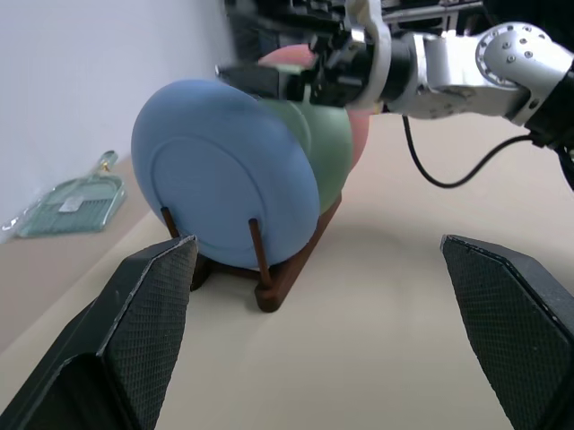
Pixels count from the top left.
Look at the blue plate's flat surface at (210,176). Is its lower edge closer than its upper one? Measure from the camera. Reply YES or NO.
NO
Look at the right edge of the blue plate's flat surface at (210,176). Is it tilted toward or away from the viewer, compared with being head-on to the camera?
Toward
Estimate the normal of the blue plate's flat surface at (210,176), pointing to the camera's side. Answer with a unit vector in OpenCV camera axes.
x=-0.40, y=0.54, z=-0.74
